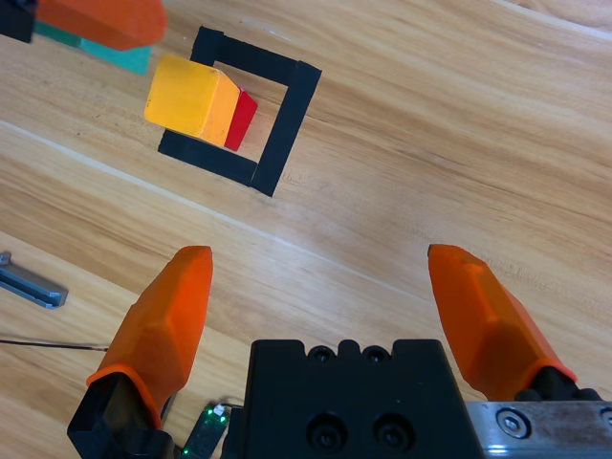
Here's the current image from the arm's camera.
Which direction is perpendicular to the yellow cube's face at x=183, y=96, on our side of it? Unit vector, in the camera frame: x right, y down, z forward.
[-0.17, 0.09, -0.98]
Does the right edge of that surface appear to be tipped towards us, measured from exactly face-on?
yes
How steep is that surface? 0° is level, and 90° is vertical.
3 degrees
